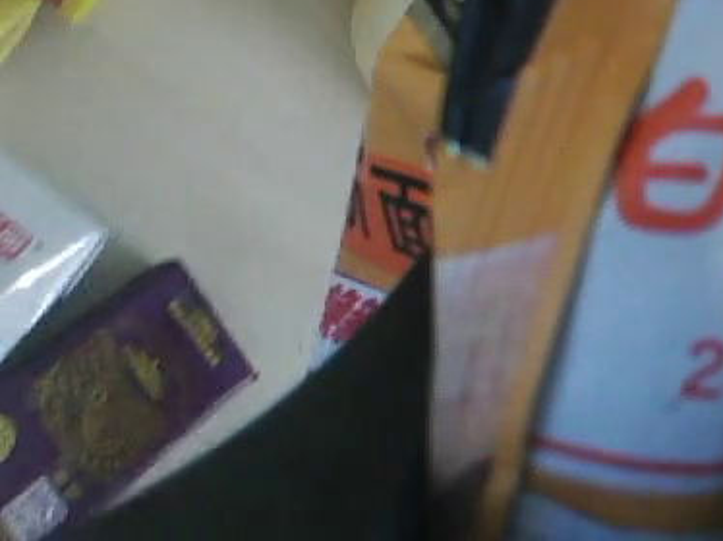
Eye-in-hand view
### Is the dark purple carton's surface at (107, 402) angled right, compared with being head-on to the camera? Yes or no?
yes

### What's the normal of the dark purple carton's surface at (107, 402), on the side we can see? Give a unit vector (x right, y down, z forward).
[0.42, -0.09, -0.90]

